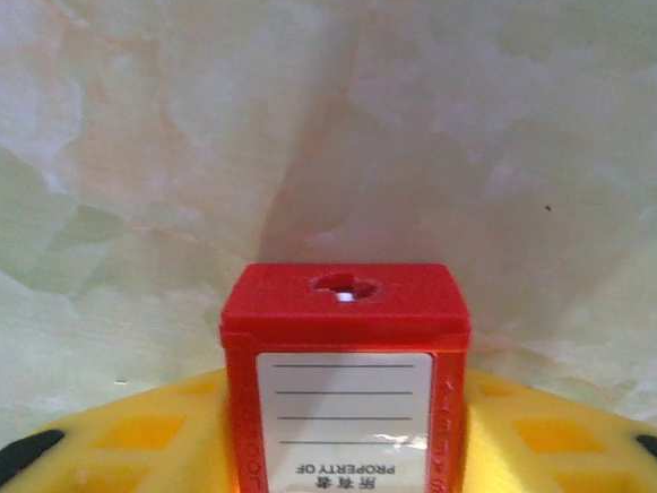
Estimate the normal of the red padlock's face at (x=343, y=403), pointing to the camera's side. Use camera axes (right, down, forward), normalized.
(-0.06, 0.36, -0.93)

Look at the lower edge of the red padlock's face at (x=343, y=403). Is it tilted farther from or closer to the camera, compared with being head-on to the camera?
farther

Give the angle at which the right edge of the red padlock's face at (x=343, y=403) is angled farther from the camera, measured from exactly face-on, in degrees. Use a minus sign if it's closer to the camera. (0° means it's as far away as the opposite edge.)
-2

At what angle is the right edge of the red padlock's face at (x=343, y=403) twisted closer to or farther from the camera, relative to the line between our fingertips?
closer by 1°

